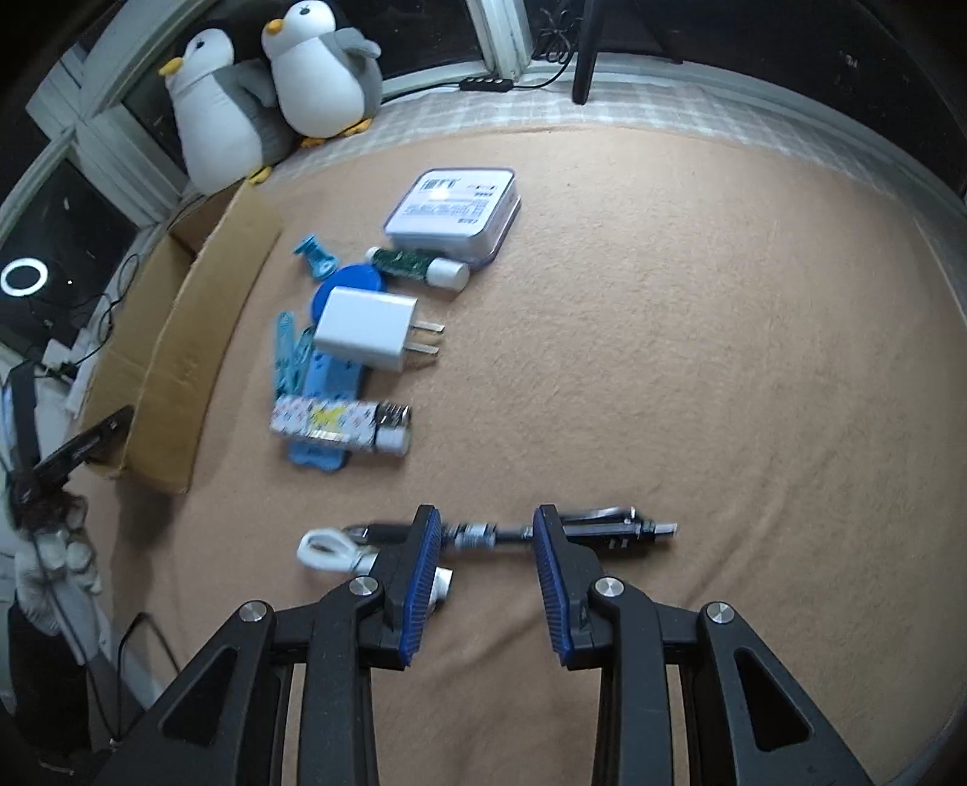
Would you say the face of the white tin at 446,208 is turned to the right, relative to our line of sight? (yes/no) no
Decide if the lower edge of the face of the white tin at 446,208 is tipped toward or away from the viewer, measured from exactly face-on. toward the viewer
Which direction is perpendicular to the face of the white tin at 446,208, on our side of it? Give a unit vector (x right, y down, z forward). x=-0.22, y=-0.38, z=-0.90
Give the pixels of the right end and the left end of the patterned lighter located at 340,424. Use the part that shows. 410,434 and 271,414
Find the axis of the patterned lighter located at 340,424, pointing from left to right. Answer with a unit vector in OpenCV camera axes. x=0.98, y=0.10, z=-0.18
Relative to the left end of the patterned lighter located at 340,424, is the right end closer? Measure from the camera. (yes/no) yes
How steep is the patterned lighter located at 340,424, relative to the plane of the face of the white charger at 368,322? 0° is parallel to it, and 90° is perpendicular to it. 15 degrees
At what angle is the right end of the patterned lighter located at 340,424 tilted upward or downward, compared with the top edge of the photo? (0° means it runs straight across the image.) downward by 8 degrees
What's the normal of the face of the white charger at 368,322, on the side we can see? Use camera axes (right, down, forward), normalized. x=0.11, y=-0.25, z=-0.96
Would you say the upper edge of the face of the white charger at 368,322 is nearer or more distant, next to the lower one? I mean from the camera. more distant
